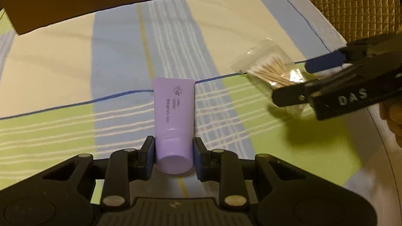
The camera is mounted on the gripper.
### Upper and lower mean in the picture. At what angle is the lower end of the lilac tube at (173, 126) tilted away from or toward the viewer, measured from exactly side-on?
40° toward the viewer

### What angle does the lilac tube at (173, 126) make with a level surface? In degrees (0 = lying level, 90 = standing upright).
15°

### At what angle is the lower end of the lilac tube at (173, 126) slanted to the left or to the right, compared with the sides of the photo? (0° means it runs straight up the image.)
0°

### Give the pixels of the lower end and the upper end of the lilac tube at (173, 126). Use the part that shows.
(173, 174) and (174, 78)

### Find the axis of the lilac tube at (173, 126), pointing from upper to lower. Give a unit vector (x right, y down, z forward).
(0.08, 0.75, -0.65)

